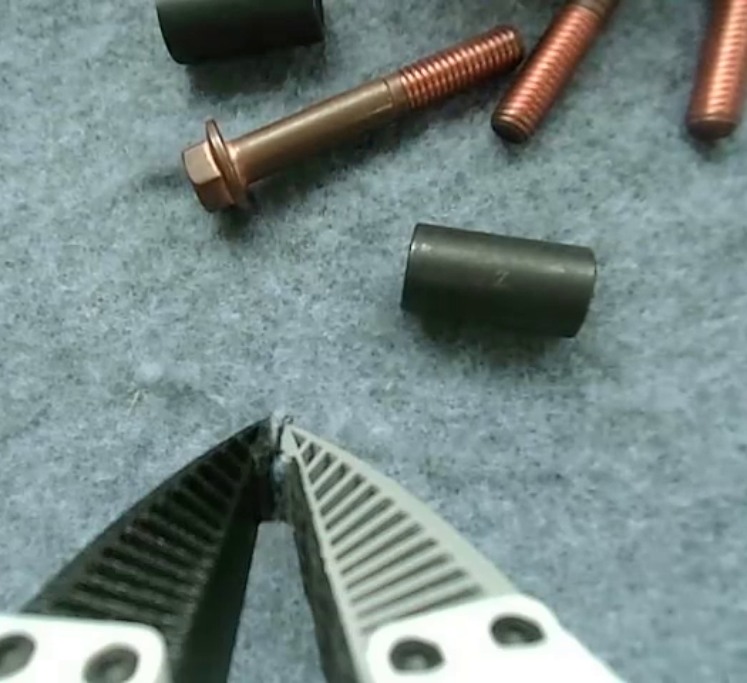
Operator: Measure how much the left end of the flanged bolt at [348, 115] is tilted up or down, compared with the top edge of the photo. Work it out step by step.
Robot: Ends: left [190, 183]; right [522, 41]
Result: 23 degrees down
